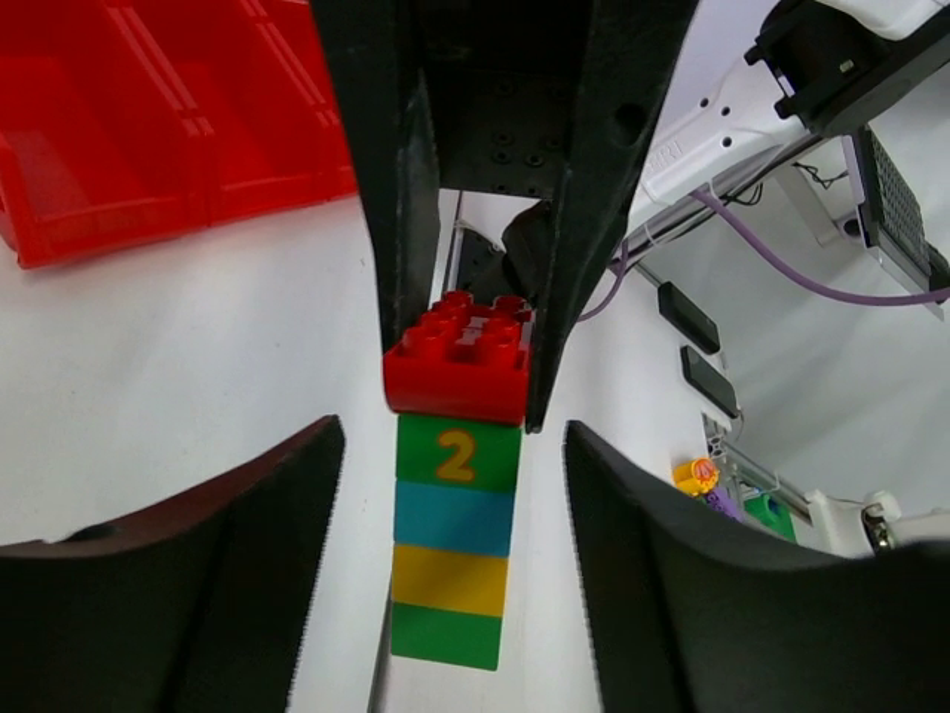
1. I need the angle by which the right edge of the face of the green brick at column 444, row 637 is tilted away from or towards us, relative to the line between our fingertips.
7° towards
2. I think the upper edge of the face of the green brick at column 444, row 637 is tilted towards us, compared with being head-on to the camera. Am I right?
yes
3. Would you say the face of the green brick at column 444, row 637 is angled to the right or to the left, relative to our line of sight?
left
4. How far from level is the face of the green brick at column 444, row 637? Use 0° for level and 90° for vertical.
66°
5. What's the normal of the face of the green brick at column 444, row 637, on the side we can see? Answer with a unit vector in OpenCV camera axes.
(-0.12, 0.28, -0.95)
